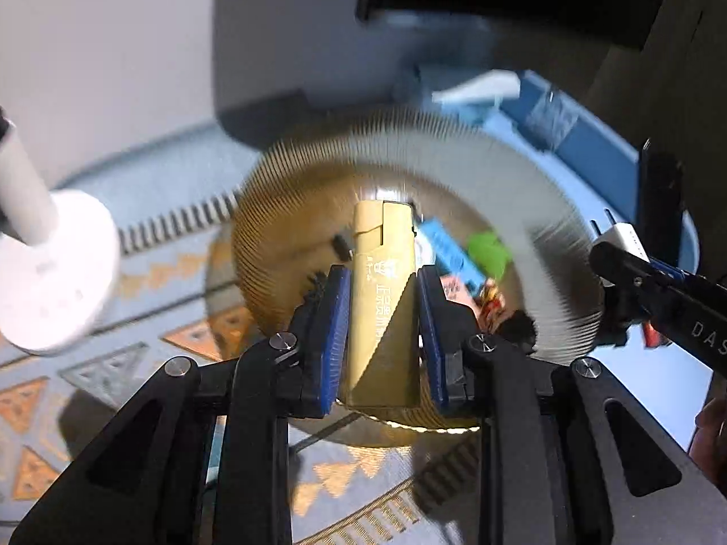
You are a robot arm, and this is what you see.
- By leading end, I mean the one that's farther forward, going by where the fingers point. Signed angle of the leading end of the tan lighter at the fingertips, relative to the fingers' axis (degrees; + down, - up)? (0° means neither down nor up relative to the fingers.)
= -38
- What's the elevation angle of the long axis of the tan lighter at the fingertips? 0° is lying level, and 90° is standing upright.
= 9 degrees
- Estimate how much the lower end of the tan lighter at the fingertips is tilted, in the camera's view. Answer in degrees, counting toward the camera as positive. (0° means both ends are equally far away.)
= 19
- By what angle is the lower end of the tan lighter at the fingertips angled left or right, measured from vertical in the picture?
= 1 degree left
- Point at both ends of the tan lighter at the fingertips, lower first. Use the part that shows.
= (380,407) and (383,200)
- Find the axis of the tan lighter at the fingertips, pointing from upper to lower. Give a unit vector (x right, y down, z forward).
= x=-0.04, y=0.93, z=-0.38
